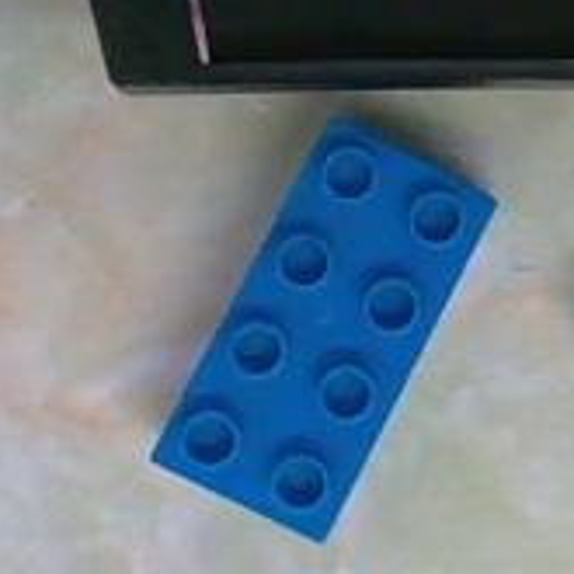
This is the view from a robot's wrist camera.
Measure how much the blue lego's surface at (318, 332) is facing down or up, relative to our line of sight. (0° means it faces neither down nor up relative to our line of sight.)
2 degrees down
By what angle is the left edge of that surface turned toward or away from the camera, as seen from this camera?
4 degrees away
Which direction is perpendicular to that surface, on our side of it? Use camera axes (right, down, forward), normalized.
(-0.09, 0.00, -1.00)
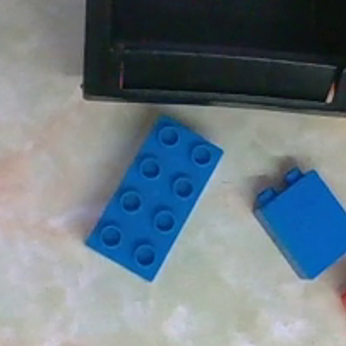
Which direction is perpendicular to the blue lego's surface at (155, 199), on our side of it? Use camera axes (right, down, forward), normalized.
(0.14, -0.12, -0.98)
